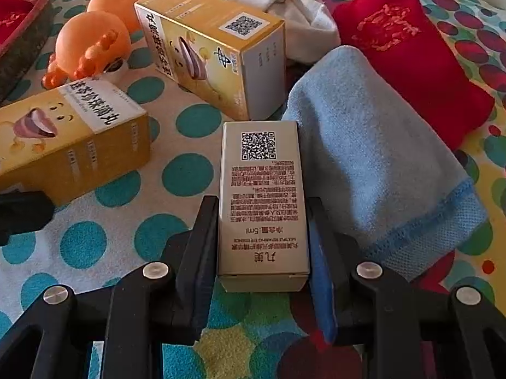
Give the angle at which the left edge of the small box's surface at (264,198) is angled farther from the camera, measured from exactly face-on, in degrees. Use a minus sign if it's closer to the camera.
2
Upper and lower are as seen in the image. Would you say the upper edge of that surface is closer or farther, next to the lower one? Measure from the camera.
farther
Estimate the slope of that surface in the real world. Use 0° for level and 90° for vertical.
3°
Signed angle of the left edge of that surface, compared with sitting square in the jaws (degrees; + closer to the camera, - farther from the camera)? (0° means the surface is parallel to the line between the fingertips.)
-2
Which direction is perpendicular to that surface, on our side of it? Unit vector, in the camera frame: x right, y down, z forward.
x=-0.06, y=-0.45, z=-0.89
